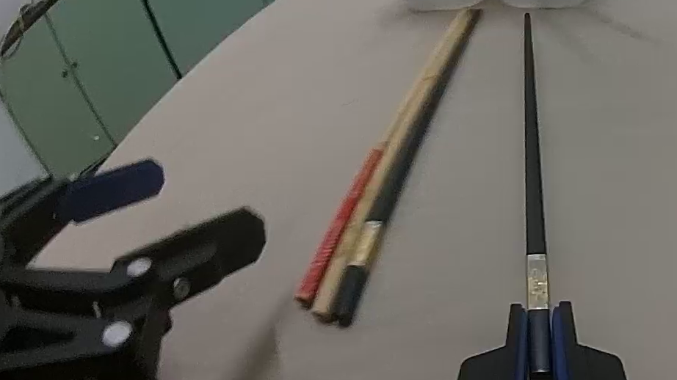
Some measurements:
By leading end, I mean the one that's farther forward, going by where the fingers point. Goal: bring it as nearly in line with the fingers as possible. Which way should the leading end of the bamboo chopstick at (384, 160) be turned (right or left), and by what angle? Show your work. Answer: Ends: upper (464, 8); lower (317, 317)
Axis, lower to upper (right, down, forward): x=0.37, y=-0.71, z=0.60
Fingers: x=0.41, y=-0.23, z=0.88
Result: Turn it left by 6 deg.
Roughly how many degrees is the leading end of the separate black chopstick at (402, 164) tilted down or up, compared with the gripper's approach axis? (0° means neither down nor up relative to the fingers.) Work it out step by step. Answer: Ends: upper (480, 10); lower (337, 324)
Axis, lower to upper (right, down, forward): x=0.38, y=-0.70, z=0.60
Fingers: x=0.41, y=-0.23, z=0.88
Result: Up by 31 deg.
